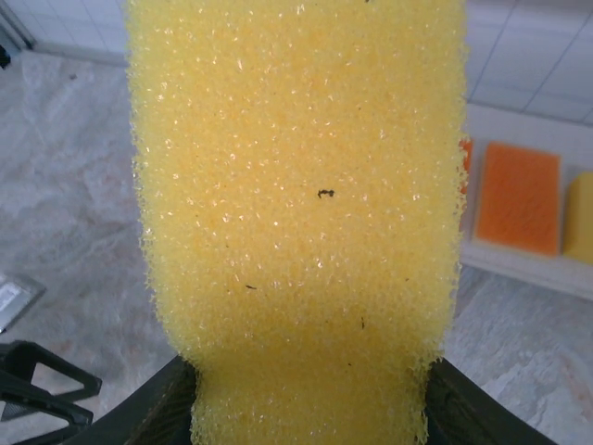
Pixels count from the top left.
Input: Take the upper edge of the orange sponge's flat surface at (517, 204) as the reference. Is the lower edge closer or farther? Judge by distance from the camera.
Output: closer
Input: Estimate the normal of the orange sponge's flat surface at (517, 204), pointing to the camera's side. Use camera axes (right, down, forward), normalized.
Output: x=-0.11, y=-0.45, z=-0.89
